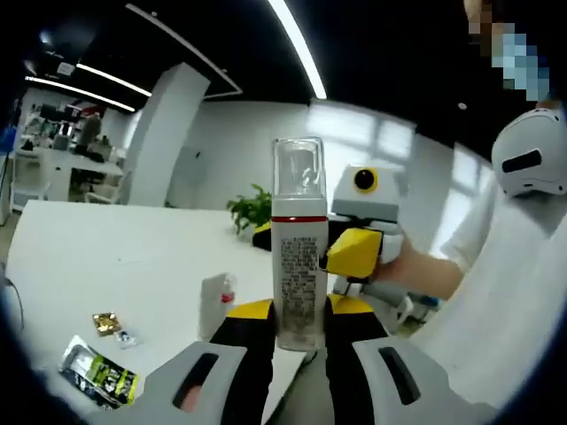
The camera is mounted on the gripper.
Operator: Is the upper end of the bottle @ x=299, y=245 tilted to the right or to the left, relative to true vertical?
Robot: to the left
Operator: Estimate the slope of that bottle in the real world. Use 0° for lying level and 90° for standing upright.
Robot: 70 deg
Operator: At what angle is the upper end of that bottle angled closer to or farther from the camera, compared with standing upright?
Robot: 1 deg farther from the camera
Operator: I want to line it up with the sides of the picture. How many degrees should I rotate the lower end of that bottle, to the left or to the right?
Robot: 0 deg
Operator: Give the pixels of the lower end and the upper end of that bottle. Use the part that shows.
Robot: x=298, y=351 and x=297, y=137
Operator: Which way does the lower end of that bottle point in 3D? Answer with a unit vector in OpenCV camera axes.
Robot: (0.02, 1.00, 0.03)
